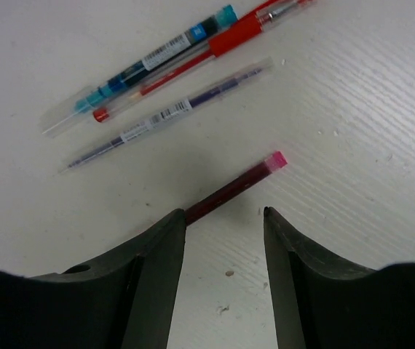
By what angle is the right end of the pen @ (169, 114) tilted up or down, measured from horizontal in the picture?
Up by 27°.
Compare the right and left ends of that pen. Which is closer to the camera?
The right end.
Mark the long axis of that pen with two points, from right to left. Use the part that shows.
(272, 62) and (60, 170)
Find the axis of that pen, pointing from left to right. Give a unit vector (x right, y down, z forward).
[0.88, -0.40, -0.26]
